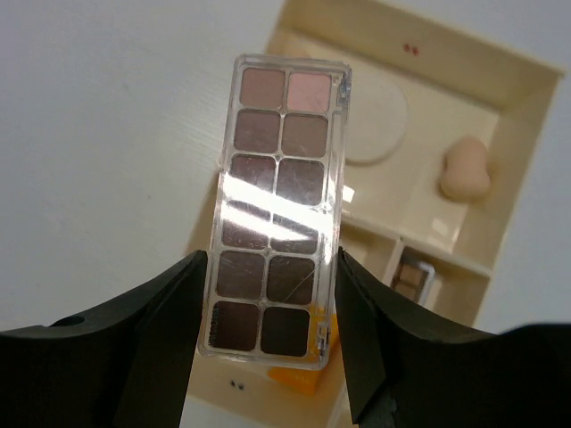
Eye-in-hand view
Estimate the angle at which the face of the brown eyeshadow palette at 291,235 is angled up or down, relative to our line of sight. Up by 6°
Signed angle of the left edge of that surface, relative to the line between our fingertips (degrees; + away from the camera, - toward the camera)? 0
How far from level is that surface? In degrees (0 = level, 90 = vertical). 7°
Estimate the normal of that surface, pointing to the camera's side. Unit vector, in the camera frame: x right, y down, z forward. [0.01, -0.16, -0.99]
